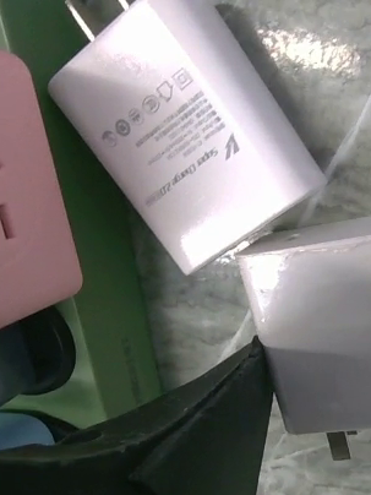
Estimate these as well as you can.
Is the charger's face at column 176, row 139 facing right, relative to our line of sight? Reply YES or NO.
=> NO
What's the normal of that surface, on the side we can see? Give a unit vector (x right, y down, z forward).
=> x=-0.48, y=0.22, z=-0.85
